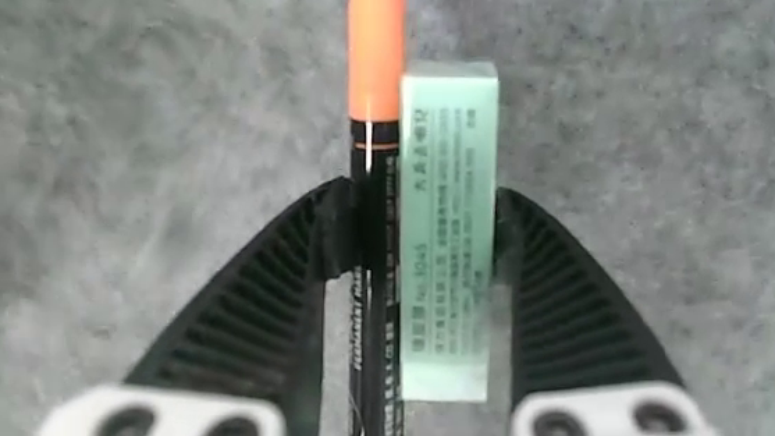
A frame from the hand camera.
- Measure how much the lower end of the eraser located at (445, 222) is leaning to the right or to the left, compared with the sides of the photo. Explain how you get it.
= Ends: lower (445, 401); upper (445, 62)
Result: 0 deg
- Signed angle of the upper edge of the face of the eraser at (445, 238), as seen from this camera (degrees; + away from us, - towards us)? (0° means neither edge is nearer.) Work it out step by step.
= Normal (right, down, forward): (-0.12, 0.40, -0.91)
Result: -25
